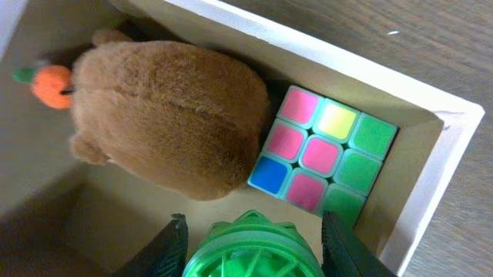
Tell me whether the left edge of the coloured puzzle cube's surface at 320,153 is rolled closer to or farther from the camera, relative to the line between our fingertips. Farther.
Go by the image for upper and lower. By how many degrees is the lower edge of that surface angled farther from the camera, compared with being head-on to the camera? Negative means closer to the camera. -1
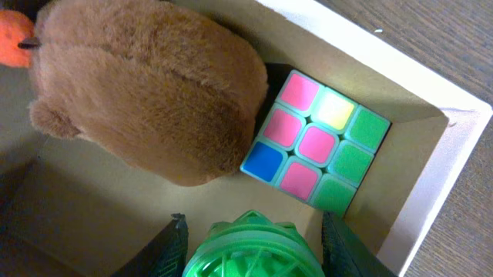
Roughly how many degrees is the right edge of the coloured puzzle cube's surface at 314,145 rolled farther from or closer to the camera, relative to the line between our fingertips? Farther by 1°.
